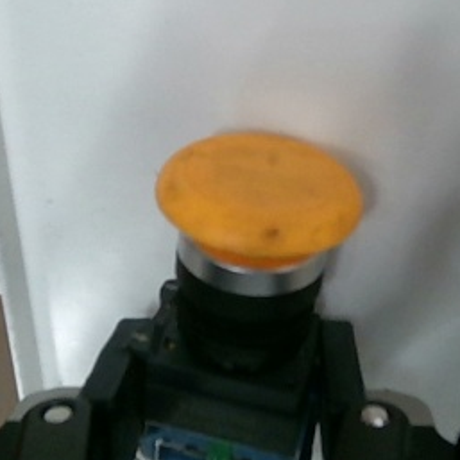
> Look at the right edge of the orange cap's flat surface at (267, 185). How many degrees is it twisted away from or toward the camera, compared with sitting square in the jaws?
6° away
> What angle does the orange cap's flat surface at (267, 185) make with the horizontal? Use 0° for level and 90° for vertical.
80°
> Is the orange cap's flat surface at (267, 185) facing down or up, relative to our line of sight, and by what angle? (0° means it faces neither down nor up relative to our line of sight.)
52° up
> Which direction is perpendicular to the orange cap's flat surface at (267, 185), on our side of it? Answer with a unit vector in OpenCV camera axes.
[0.05, -0.74, -0.67]
